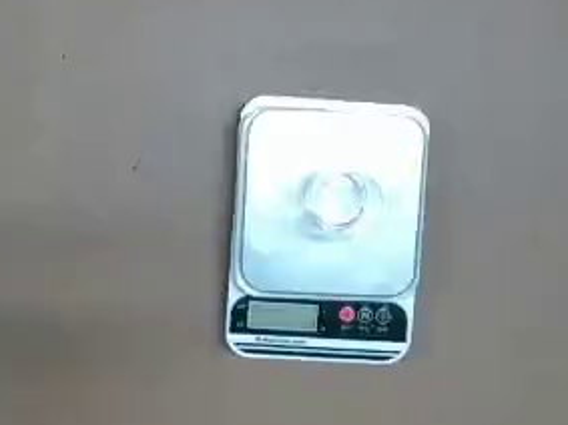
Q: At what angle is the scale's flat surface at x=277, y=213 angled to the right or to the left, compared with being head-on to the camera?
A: right by 7°
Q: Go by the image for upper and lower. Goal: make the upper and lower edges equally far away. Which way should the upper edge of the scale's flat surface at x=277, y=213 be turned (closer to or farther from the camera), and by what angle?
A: turn it farther from the camera by 7°
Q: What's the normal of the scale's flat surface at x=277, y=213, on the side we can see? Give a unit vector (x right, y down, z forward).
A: [0.14, 0.12, -0.98]
